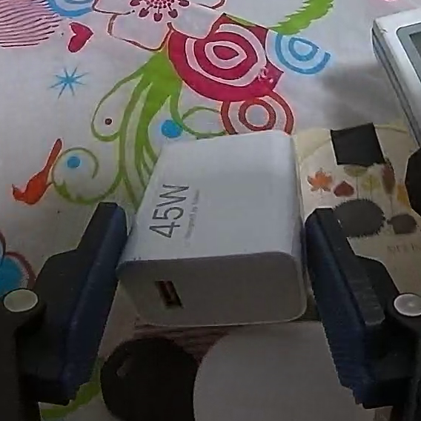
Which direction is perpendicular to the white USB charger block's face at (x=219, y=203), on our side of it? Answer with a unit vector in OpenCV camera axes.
x=-0.17, y=-0.72, z=-0.67
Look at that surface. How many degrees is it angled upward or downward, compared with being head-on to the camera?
Up by 47 degrees
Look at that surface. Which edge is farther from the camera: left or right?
Left
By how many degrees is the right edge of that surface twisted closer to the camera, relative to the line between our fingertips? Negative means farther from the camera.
11
